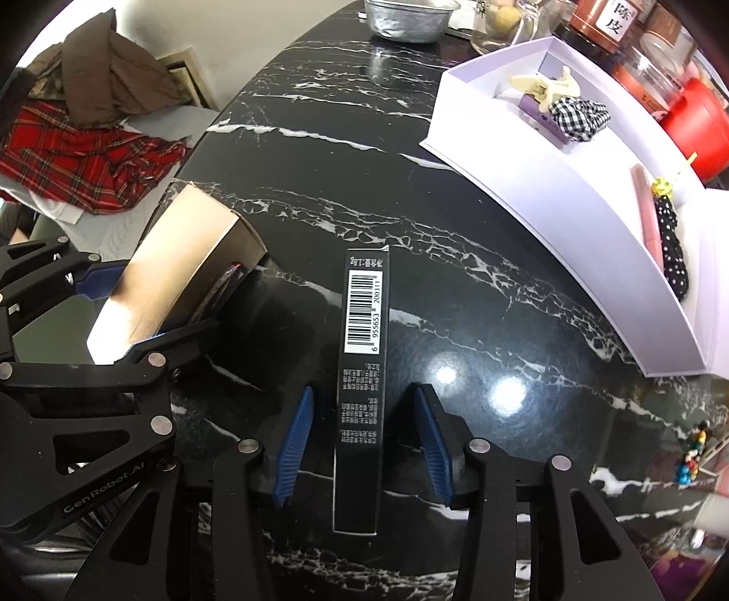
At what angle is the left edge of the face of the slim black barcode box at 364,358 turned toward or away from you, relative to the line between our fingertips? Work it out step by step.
Normal (right, down, forward): (-0.02, -0.23, -0.97)
Line between the fingertips: (1.00, 0.00, 0.00)
Result: away from me by 2°
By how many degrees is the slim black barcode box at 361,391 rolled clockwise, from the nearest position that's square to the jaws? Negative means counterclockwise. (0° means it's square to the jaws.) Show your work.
Ends: upper 367,245; lower 356,534
Axis, lower to upper (right, down, forward): (0.04, -0.97, 0.25)
Fingers: (0.00, -0.20, 0.98)
Result: 2
